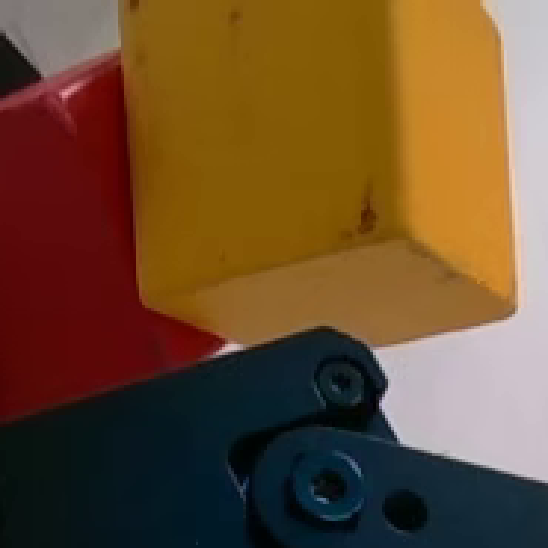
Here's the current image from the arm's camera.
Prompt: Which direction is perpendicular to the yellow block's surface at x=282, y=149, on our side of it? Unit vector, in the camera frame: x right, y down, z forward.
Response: [-0.48, -0.28, -0.83]

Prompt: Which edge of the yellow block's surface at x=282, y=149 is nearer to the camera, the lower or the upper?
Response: Lower

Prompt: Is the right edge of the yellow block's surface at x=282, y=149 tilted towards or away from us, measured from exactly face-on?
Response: Towards

